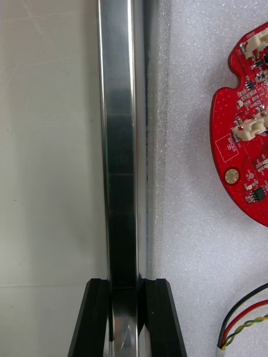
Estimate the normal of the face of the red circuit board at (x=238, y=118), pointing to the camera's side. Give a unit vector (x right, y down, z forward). (0.10, 0.12, -0.99)
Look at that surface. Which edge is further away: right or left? right
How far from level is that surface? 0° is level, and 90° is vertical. 7°
